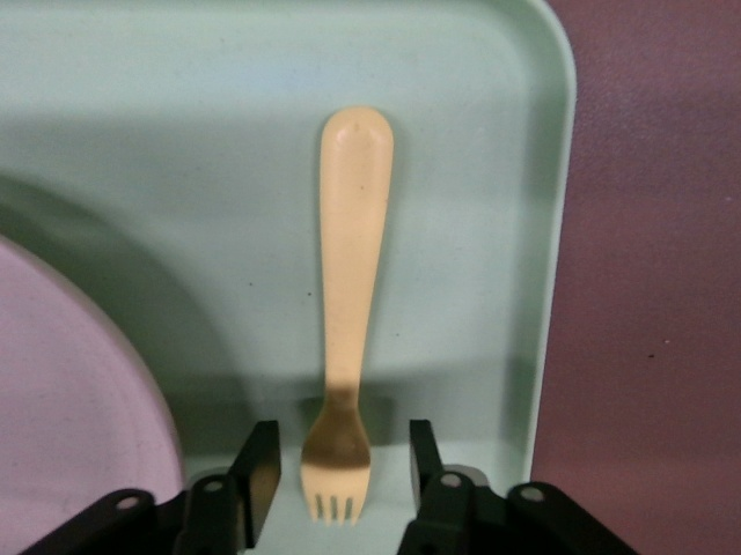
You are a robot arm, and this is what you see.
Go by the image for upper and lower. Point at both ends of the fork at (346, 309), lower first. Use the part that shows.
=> (336, 524) and (355, 106)
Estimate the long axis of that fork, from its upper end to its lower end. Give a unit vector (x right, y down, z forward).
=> [-0.06, 0.96, 0.29]
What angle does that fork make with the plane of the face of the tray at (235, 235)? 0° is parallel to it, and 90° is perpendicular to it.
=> 0°.
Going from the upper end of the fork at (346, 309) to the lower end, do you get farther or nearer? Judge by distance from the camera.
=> Farther.
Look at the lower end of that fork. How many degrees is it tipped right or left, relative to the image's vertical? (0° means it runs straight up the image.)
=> 3° left.
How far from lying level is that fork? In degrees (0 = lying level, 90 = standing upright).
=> 1°.
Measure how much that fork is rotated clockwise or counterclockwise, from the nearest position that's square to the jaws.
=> 4° clockwise.
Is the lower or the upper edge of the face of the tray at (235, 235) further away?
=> The lower edge.
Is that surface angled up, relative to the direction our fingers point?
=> No.
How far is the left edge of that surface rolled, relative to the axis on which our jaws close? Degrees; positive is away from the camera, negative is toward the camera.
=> -2
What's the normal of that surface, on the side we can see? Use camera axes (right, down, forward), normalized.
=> [0.04, 0.29, -0.96]
